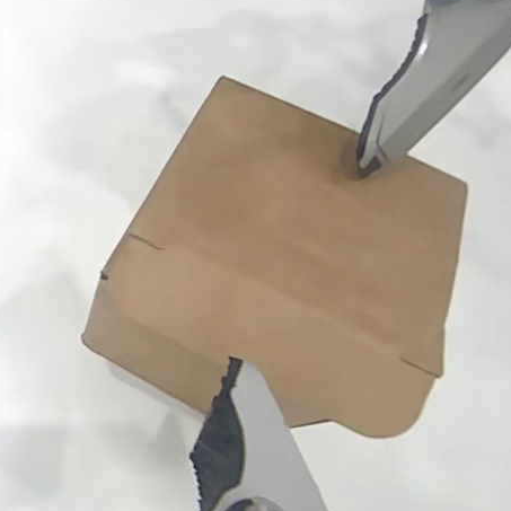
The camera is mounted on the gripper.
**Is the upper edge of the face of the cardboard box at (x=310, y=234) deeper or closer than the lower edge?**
Deeper

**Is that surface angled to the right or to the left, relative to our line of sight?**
Right

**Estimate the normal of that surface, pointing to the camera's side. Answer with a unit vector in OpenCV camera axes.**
x=0.34, y=-0.49, z=-0.80

